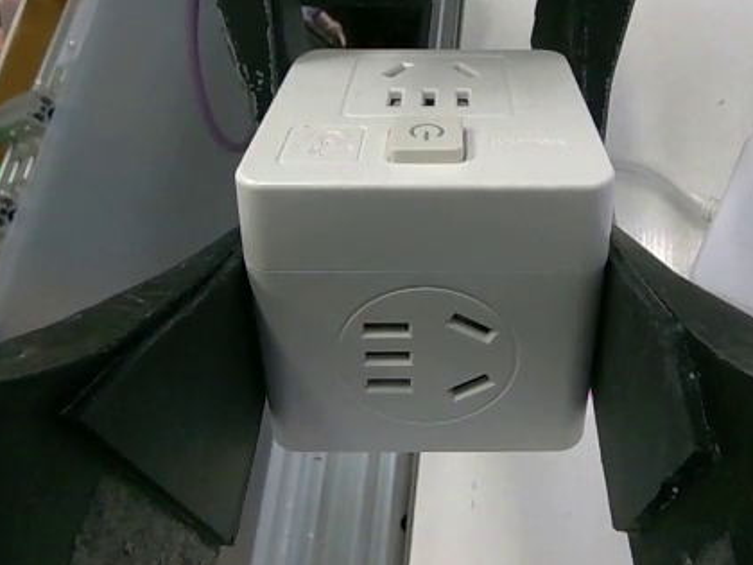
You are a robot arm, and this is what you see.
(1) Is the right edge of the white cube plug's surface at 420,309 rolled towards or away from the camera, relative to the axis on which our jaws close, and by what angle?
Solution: 0°
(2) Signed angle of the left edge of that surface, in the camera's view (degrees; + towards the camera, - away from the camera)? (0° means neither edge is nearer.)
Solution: -4
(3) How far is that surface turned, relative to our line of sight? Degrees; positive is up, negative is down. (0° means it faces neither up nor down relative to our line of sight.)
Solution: -38
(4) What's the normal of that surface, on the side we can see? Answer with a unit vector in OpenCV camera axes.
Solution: [-0.10, 0.58, -0.81]
